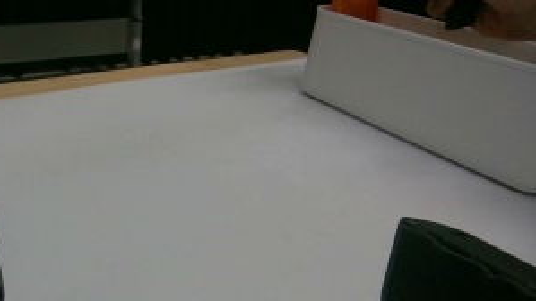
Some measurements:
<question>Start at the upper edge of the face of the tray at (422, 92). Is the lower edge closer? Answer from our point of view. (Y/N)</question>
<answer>N</answer>
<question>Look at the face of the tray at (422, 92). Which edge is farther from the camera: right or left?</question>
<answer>Left.</answer>
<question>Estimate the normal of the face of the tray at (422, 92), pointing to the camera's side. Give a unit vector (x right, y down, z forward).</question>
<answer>x=-0.68, y=0.24, z=-0.69</answer>
